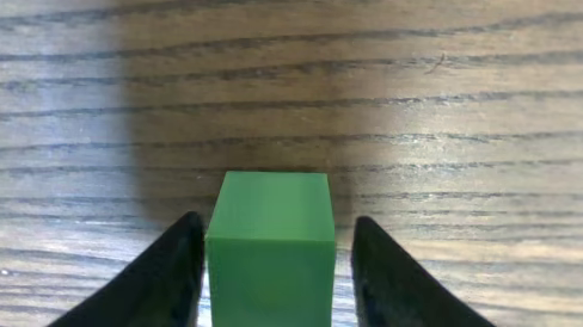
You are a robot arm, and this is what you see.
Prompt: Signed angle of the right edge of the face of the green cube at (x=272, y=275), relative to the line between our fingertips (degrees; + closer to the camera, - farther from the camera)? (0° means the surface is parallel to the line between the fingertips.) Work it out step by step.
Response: Normal (right, down, forward): x=0.06, y=0.40, z=-0.91
Line between the fingertips: x=1.00, y=0.02, z=0.04
Result: -2

